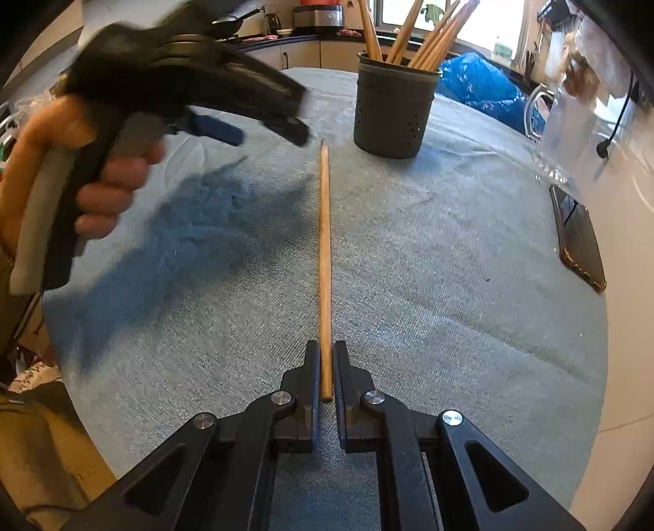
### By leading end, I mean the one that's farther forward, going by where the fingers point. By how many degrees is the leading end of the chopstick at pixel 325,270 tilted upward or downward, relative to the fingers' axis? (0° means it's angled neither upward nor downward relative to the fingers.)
Up by 45 deg

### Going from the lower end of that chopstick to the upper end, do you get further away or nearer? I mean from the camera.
Further away

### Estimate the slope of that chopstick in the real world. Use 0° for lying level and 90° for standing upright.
1 deg

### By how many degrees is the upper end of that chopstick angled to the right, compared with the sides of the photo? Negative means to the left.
0

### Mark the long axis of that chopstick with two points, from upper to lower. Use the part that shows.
323,141 and 325,400

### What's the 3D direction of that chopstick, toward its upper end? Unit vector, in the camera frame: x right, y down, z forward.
(-0.01, -0.83, 0.55)

